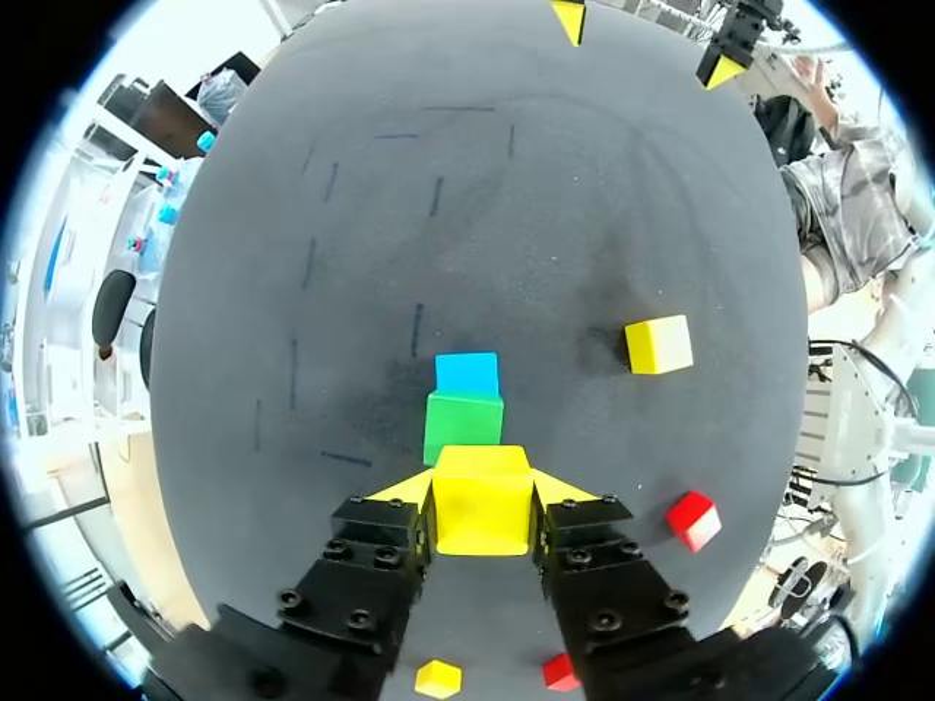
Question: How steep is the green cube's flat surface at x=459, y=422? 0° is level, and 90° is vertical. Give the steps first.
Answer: Normal (right, down, forward): [-0.05, -0.06, -1.00]
Up: [-0.04, -0.05, -1.00]
Result: 1°

